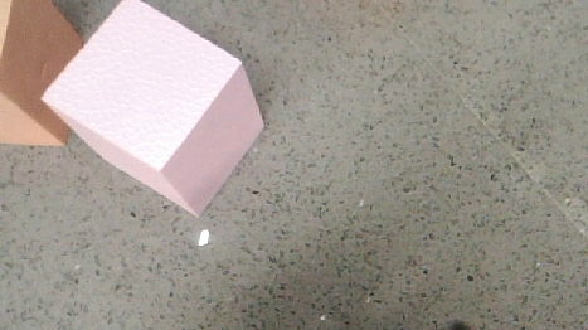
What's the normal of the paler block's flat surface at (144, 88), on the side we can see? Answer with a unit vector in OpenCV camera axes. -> (-0.10, -0.37, -0.92)
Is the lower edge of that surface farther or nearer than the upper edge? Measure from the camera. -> nearer
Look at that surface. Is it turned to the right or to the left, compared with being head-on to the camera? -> to the left
